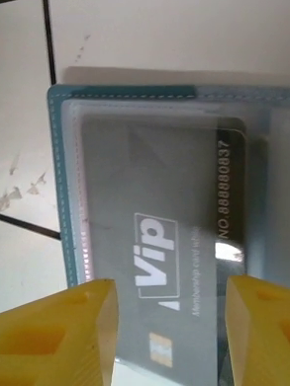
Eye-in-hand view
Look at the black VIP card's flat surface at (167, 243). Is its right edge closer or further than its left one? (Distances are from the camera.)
closer
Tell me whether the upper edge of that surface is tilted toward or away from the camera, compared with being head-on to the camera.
toward
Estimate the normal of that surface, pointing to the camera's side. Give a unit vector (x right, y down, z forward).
(-0.58, 0.29, -0.76)
